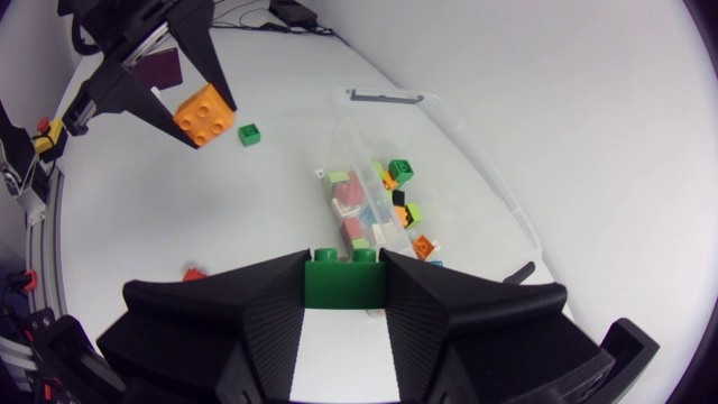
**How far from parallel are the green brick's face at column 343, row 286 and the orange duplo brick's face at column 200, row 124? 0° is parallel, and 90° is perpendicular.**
45 degrees

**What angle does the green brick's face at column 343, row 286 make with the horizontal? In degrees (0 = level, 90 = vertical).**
37 degrees

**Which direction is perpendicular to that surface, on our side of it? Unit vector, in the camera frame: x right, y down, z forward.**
(0.04, 0.00, -1.00)

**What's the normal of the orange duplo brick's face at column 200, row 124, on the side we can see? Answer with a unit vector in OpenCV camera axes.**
(0.29, 0.65, -0.70)

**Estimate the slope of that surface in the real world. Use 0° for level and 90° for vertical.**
73 degrees

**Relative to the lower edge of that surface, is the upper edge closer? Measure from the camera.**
yes

